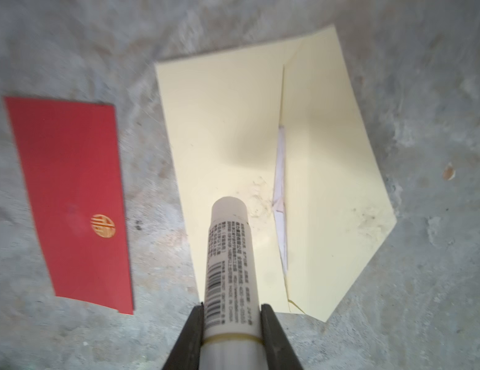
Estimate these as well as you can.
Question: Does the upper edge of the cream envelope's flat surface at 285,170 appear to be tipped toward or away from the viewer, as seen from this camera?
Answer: toward

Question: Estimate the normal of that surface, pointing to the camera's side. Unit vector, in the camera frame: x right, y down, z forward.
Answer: (-0.12, 0.26, -0.96)

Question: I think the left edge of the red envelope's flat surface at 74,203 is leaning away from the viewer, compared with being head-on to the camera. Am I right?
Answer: yes

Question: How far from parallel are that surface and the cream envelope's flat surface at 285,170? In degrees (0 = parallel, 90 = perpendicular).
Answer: 1 degree

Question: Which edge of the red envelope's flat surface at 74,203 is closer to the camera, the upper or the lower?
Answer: upper

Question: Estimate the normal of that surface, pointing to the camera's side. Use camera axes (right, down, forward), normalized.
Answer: (-0.14, 0.27, -0.95)

